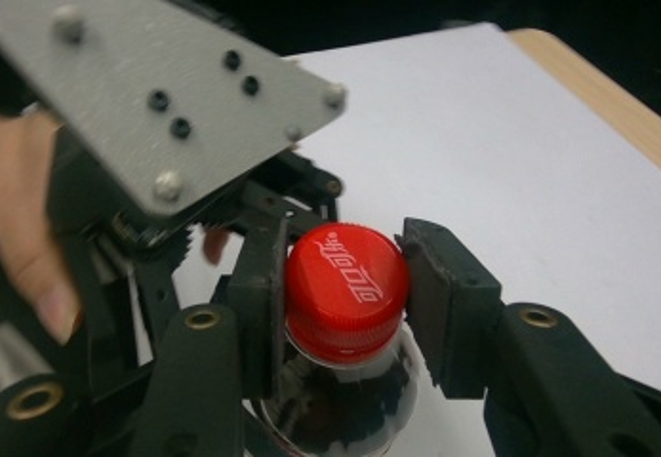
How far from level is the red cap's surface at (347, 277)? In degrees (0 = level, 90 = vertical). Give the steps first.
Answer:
Normal (right, down, forward): [0.12, -0.66, -0.74]
Up: [0.06, -0.60, -0.80]
Result: 6 deg
